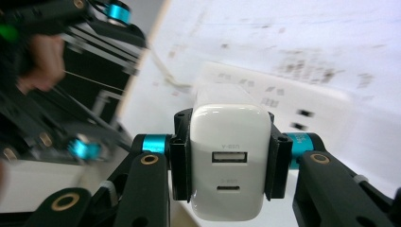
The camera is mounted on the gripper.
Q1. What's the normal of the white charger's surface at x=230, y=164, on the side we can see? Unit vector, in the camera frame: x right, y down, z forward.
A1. [-0.02, 0.25, -0.97]

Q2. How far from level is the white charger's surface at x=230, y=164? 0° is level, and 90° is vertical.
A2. 54°

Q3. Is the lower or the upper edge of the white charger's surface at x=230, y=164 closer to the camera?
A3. Upper

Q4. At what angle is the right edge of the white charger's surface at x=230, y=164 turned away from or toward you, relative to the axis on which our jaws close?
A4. Toward by 2°

